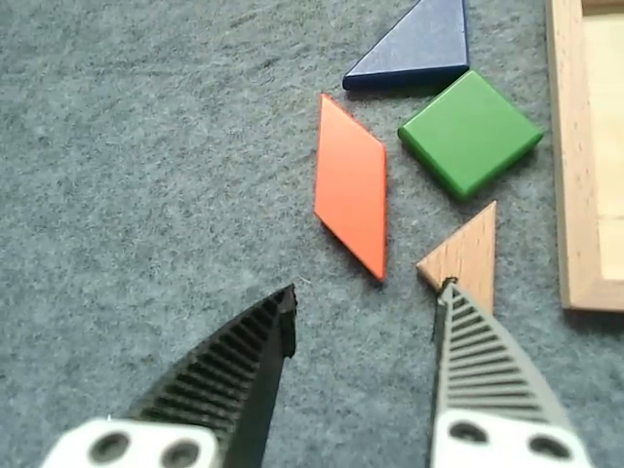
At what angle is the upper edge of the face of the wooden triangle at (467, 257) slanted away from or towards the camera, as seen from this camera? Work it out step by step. Normal (right, down, forward): (-0.18, -0.23, -0.96)
Result: 10° away
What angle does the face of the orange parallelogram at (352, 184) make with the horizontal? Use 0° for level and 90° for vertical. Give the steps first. Normal (right, down, forward): (-0.21, -0.22, -0.95)
Up: (-0.20, -0.23, -0.95)
Result: 1°
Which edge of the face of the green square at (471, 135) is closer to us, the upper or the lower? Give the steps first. Normal (right, down, forward): (-0.20, -0.22, -0.95)
Result: Lower
